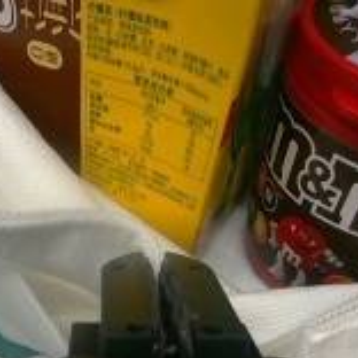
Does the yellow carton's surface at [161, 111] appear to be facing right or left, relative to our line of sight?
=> left
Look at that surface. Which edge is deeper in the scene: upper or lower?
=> the lower edge
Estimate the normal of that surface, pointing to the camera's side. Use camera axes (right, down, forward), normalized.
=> (-0.45, 0.51, -0.73)
